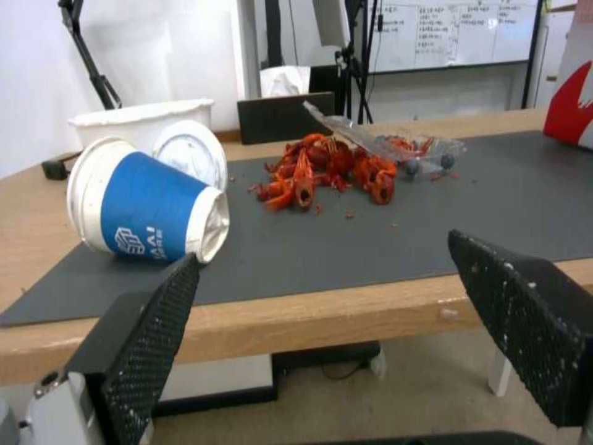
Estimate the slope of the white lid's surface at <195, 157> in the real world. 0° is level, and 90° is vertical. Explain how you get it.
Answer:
Normal (right, down, forward): x=0.20, y=0.06, z=-0.98
Up: x=-0.06, y=-0.92, z=-0.38
Result: 72°
